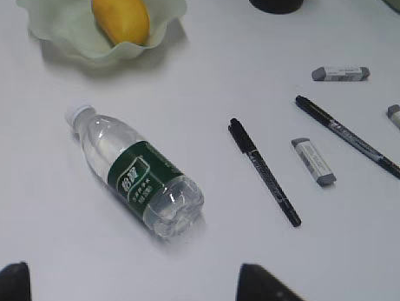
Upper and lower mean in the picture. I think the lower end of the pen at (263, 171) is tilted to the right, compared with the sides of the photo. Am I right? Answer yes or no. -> Yes
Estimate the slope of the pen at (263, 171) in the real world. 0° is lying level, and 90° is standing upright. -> 1°
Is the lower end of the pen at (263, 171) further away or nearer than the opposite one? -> Nearer
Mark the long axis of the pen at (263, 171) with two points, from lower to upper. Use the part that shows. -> (298, 225) and (230, 120)
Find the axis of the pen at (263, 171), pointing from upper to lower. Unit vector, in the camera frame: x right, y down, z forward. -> (0.42, 0.75, -0.51)
